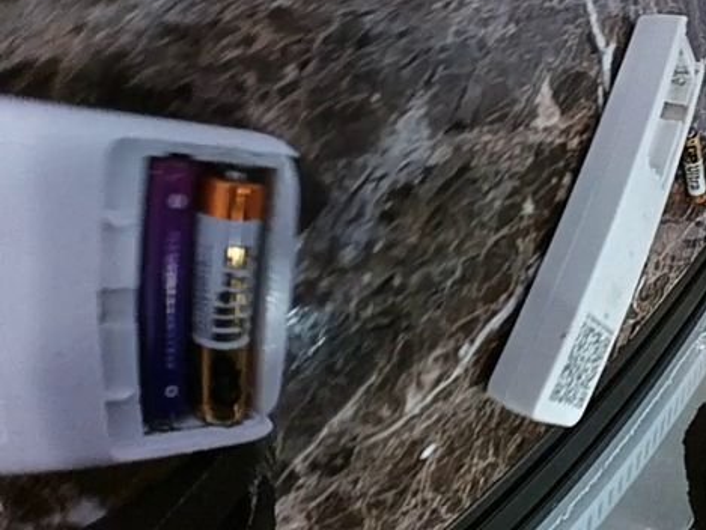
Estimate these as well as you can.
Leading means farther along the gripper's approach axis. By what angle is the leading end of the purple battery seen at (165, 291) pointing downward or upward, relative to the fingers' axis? 68 degrees up
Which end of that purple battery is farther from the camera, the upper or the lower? Lower
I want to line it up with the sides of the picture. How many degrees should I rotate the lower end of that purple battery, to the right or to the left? Turn it 2 degrees right
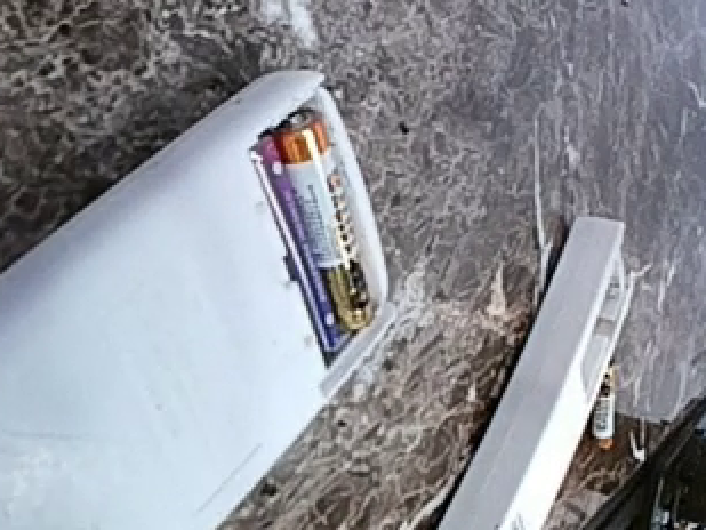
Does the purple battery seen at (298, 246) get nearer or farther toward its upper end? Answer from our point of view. Nearer
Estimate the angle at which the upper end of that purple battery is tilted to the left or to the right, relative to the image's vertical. 19 degrees left
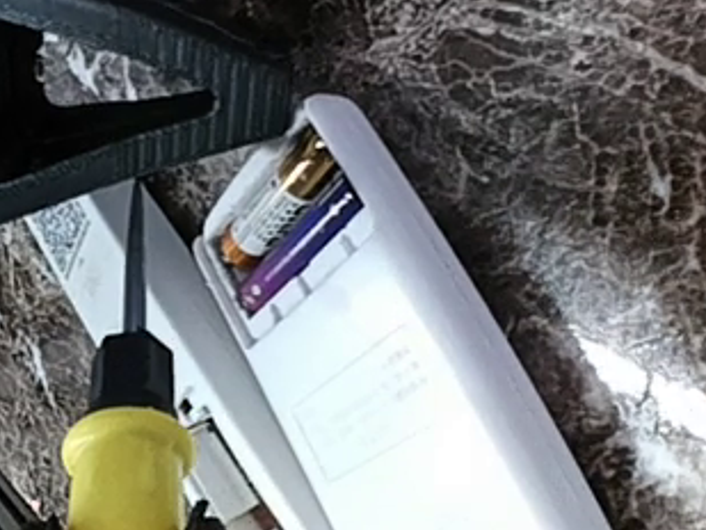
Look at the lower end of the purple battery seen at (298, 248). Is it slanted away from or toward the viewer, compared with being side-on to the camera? Away
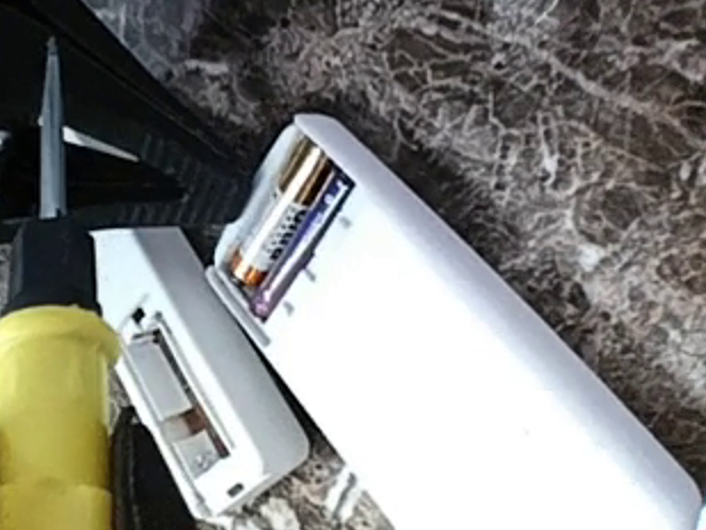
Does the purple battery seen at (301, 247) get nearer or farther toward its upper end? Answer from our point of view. Nearer
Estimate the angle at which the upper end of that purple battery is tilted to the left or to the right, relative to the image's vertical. 32 degrees right
